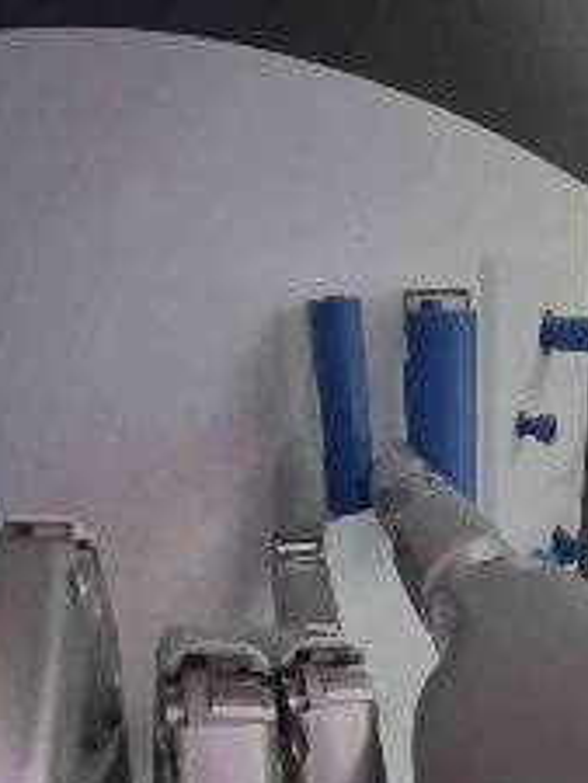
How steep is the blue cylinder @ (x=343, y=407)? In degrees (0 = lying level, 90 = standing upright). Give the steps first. Ends: upper (x=337, y=298); lower (x=350, y=514)
Axis, lower to upper (right, down, forward): (-0.11, -0.99, -0.12)
Up: (0.59, 0.00, -0.81)
Result: 2 degrees
